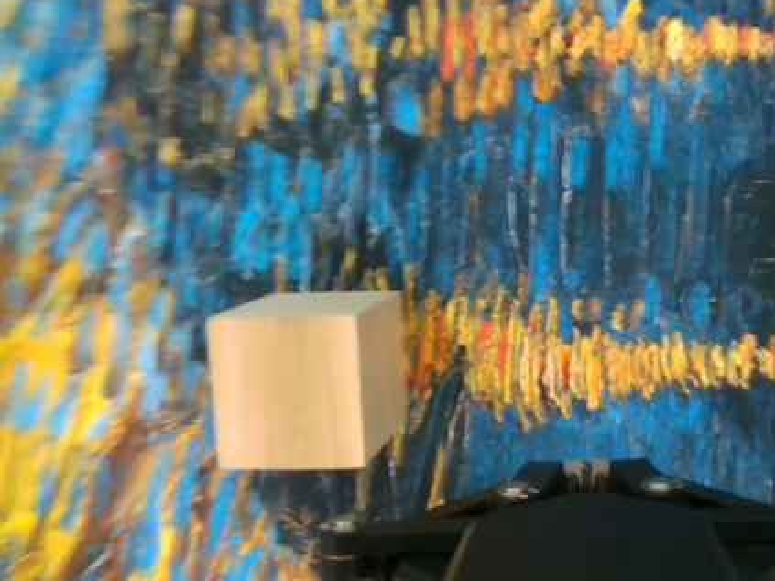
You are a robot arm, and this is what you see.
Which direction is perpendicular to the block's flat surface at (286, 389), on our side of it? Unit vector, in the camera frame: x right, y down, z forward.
x=-0.28, y=0.14, z=-0.95
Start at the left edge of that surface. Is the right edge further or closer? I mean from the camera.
closer
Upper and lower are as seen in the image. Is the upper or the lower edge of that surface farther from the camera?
lower
